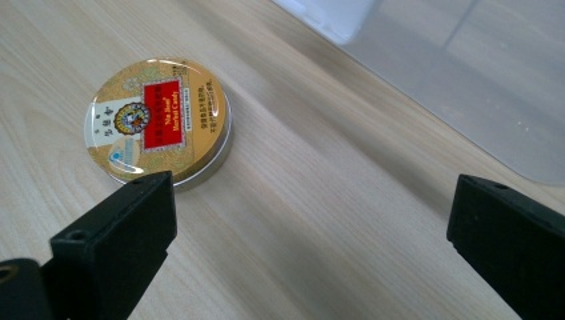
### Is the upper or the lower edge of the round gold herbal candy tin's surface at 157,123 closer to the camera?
lower

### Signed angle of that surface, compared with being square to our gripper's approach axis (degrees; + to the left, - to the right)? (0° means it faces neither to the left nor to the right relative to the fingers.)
2

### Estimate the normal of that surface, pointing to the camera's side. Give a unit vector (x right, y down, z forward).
x=-0.02, y=-0.36, z=-0.93

